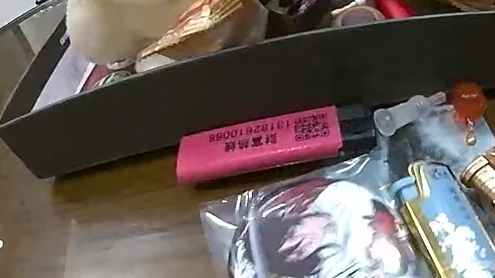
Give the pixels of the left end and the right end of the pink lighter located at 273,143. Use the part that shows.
174,163 and 373,125
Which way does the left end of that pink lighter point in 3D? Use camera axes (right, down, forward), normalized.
(-0.96, 0.18, 0.20)
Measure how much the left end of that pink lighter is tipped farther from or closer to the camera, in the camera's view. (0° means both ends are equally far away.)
farther by 9 degrees
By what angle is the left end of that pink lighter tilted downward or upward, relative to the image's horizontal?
down by 11 degrees
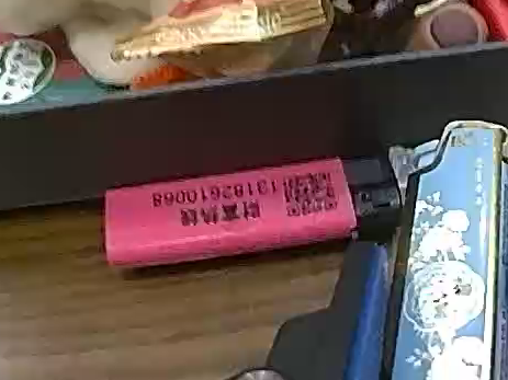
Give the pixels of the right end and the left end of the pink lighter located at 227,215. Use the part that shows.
352,192 and 103,236
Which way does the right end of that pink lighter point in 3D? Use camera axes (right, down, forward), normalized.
(0.98, -0.18, 0.01)
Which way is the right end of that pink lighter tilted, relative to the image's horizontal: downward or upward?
up
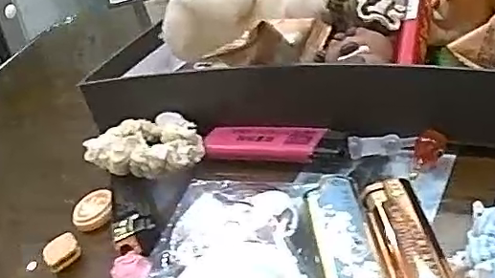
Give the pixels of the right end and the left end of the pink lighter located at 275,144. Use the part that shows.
347,147 and 204,142
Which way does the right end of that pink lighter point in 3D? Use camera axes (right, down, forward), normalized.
(0.85, 0.04, -0.52)
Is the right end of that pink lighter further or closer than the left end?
closer
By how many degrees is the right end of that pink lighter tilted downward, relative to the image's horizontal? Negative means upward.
2
